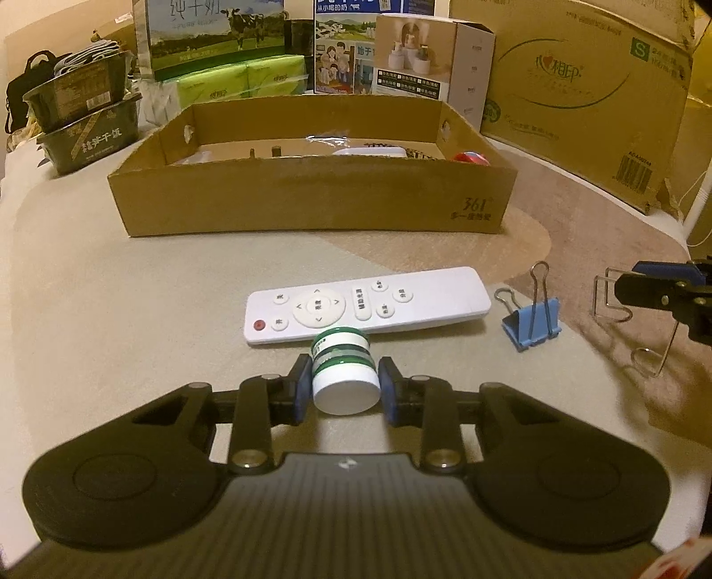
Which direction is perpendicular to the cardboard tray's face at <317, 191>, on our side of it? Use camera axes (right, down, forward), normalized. x=0.07, y=0.73, z=-0.68
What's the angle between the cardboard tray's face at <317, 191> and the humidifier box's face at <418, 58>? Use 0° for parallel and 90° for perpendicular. 48°
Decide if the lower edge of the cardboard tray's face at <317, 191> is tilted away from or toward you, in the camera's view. away
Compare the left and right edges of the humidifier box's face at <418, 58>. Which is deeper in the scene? left
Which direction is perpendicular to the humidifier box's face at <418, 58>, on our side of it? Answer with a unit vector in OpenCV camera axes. x=-0.69, y=0.50, z=-0.53
